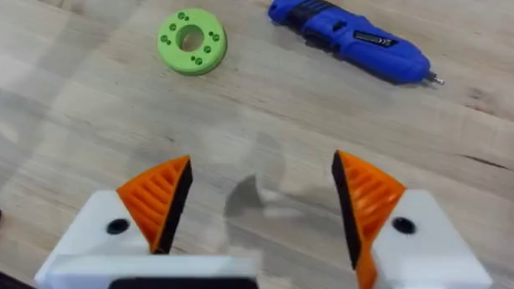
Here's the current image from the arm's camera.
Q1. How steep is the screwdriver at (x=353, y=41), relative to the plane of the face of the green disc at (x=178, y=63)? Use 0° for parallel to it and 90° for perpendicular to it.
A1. 3°.

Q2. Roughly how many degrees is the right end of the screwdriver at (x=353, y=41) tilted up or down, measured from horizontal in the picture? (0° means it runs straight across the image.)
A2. Down by 23°.

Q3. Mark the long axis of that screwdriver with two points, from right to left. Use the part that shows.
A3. (x=445, y=81) and (x=269, y=5)

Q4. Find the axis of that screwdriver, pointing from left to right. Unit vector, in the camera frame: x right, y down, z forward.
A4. (0.87, 0.46, -0.17)

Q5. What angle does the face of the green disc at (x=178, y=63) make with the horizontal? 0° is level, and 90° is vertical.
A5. 0°.

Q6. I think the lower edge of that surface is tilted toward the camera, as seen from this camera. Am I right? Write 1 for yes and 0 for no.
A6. 1

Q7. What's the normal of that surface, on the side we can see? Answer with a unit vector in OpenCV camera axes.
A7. (-0.07, -0.13, -0.99)

